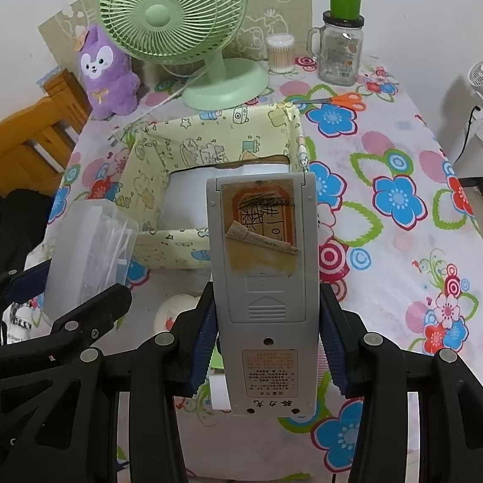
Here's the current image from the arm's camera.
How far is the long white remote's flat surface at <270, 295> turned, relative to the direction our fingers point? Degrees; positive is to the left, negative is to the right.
5
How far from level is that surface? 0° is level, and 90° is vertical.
30°
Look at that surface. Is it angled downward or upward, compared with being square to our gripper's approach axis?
upward
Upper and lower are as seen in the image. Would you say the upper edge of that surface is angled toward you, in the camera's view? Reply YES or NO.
YES
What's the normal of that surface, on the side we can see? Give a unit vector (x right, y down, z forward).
(-0.18, 0.13, -0.98)
